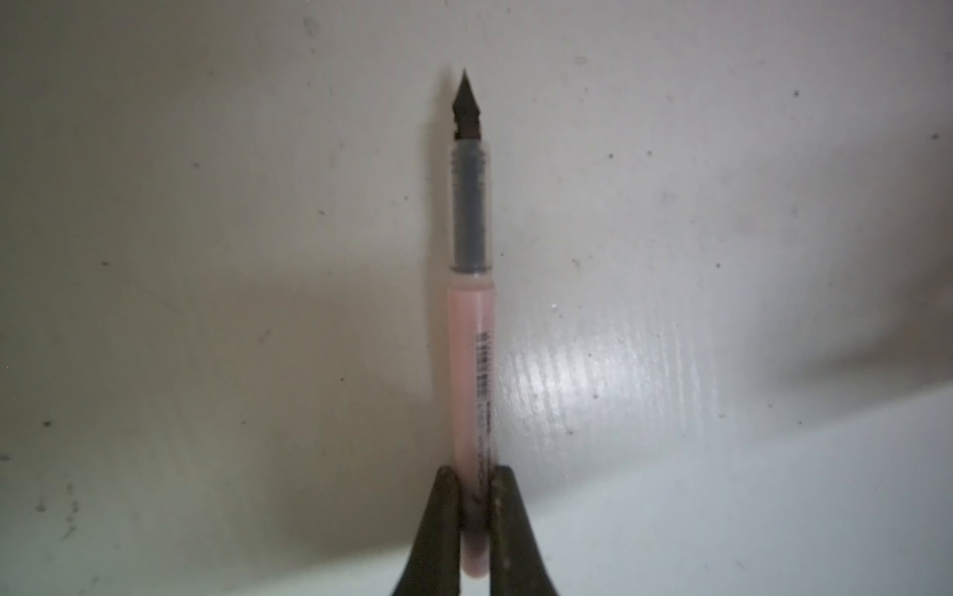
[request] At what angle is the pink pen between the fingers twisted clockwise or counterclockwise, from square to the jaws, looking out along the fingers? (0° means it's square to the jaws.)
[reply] Counterclockwise by 1°.
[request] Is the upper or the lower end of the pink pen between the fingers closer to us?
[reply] The upper end.
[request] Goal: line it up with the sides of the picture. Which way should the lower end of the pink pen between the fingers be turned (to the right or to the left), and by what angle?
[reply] Turn it to the left by 1°.
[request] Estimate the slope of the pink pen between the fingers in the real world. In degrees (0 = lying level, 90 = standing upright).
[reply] 1°.
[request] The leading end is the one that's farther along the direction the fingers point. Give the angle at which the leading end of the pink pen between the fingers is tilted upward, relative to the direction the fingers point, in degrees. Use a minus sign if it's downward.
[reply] 73
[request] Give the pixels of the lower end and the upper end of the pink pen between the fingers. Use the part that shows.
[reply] <475, 576> and <468, 71>
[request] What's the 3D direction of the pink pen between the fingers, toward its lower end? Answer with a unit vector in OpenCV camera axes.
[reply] x=0.01, y=0.98, z=0.17
